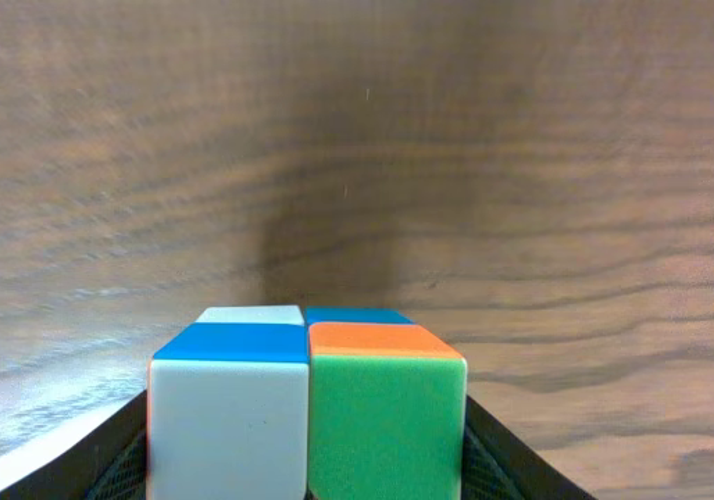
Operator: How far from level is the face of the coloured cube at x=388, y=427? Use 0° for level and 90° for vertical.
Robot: 3°
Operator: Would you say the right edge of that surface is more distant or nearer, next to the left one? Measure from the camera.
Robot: more distant
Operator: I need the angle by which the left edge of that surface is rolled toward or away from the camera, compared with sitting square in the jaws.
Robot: 4° toward the camera
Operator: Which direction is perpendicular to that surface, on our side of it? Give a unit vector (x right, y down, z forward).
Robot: (0.18, -0.01, -0.98)
